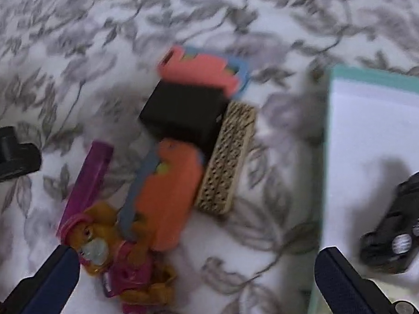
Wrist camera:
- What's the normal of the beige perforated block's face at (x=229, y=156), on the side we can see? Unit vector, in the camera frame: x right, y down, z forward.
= (-0.13, -0.42, -0.90)
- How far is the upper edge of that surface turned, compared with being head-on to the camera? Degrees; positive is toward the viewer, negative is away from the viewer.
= -25
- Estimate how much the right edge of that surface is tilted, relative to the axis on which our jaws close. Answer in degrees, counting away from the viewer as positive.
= -10
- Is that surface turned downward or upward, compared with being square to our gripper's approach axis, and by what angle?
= upward by 38°
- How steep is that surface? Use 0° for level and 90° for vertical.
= 2°
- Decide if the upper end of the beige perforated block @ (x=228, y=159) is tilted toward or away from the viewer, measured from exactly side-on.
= away from the viewer
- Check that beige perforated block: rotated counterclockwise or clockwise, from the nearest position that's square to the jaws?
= clockwise
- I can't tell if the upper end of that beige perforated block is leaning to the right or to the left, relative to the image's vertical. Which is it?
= to the right
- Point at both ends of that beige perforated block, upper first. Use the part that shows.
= (x=245, y=103) and (x=209, y=214)
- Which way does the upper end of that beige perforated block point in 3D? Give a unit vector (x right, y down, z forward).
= (0.31, -0.88, 0.37)
